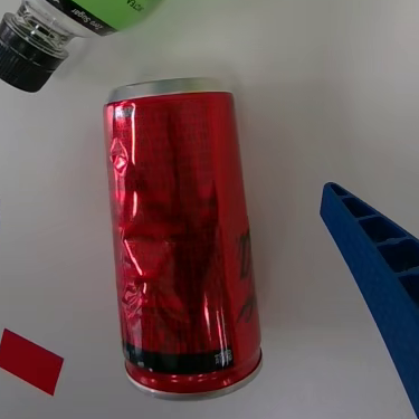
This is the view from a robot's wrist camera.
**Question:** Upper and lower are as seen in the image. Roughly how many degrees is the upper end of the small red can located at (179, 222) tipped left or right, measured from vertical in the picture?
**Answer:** 5° left

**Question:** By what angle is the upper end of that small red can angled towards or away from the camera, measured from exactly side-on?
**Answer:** 13° towards

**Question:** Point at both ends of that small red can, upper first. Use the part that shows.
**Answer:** (166, 80) and (196, 397)

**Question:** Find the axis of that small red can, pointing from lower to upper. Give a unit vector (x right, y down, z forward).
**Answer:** (-0.09, -0.98, -0.18)

